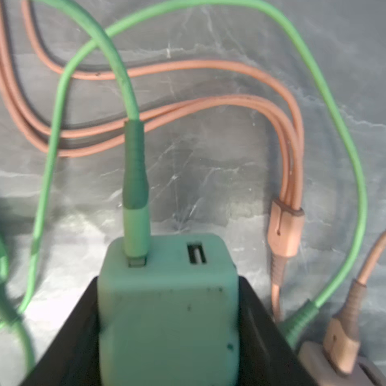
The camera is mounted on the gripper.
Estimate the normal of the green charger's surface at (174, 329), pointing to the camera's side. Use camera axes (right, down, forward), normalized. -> x=0.12, y=0.29, z=-0.95
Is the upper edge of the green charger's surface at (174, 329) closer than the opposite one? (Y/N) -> Y
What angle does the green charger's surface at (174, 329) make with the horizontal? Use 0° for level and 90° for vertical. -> 3 degrees
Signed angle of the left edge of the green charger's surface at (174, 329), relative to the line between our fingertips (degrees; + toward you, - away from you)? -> 2
